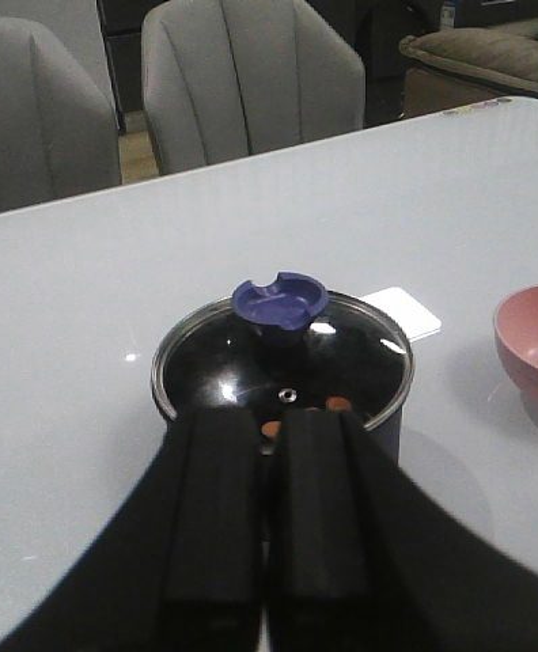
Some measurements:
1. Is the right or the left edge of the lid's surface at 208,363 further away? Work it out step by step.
Normal (right, down, forward): x=-0.11, y=-0.77, z=-0.63
Result: Left.
